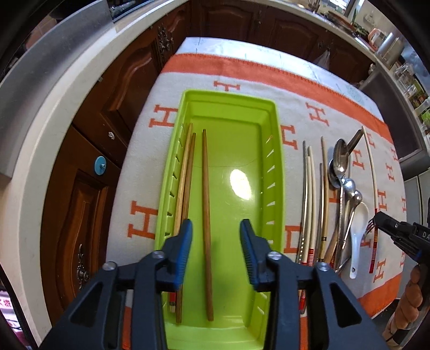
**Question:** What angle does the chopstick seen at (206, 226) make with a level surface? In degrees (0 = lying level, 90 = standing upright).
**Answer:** 1 deg.

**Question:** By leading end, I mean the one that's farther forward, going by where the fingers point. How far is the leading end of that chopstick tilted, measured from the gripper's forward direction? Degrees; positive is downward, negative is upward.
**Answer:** -59

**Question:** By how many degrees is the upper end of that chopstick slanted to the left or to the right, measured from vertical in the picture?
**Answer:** 2 deg left.

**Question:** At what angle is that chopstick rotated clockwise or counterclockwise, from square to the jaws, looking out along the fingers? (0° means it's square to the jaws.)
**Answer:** 2 deg CCW.

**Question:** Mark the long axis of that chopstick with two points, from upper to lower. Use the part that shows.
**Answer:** (204, 129) and (210, 321)

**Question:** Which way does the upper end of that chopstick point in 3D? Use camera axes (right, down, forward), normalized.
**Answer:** (-0.04, -0.95, 0.31)

